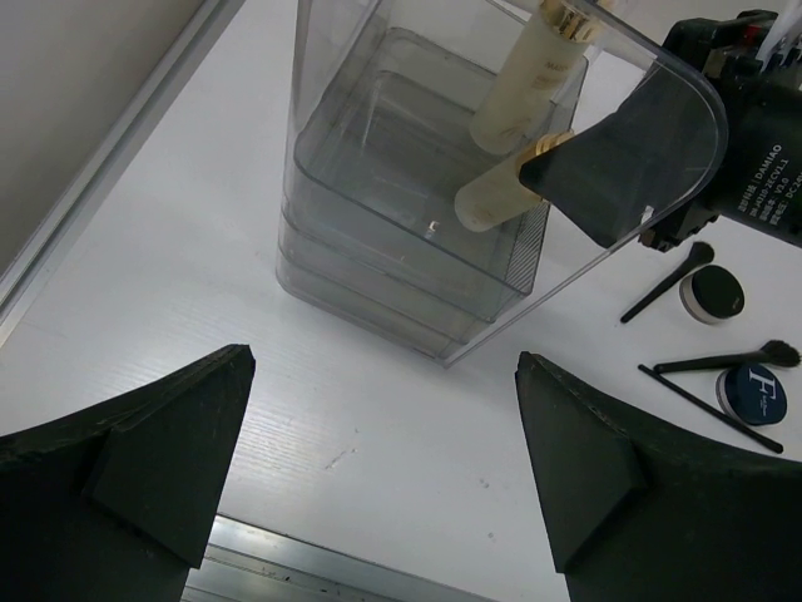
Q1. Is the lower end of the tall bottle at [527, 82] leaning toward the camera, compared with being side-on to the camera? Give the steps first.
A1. Ends: lower [484, 149]; upper [577, 4]
Axis, upper to lower (right, down, forward): [-0.25, 0.35, 0.90]
Result: nope

